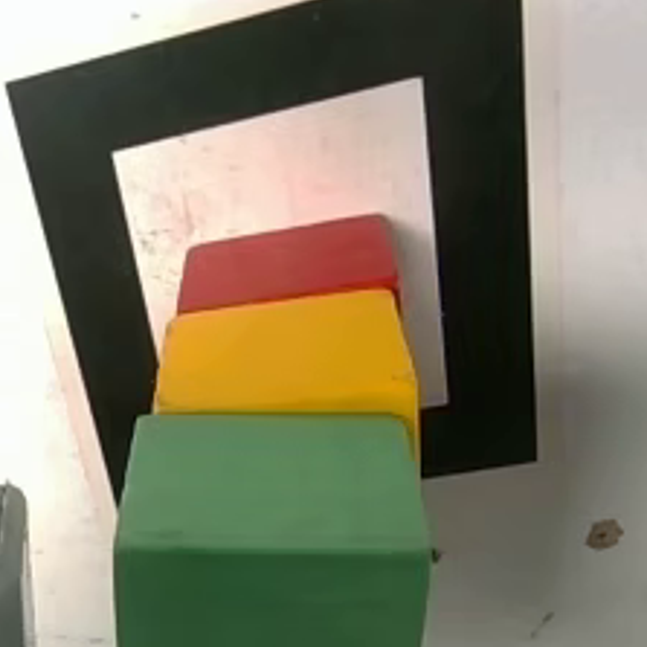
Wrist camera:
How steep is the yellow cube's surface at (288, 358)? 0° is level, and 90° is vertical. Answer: 90 degrees
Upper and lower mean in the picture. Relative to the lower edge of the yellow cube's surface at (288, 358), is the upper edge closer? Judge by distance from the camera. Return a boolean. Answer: false
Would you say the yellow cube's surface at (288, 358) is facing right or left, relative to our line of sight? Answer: left
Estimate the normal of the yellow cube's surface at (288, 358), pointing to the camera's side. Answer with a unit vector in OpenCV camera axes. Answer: (-0.07, -0.92, -0.38)
